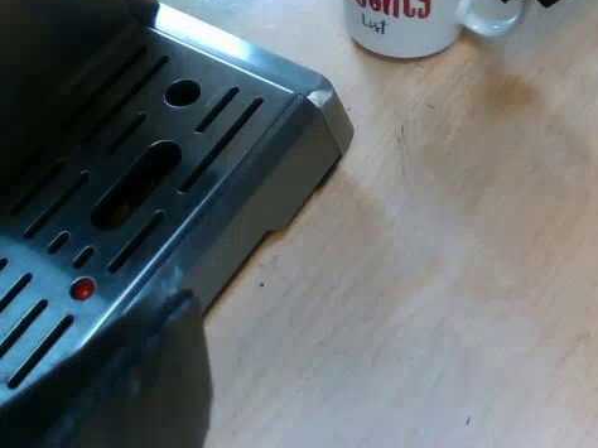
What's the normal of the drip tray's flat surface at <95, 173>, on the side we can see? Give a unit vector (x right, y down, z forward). (-0.16, -0.51, -0.85)
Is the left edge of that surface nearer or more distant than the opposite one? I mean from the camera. More distant.
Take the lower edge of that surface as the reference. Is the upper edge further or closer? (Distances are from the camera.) Further.
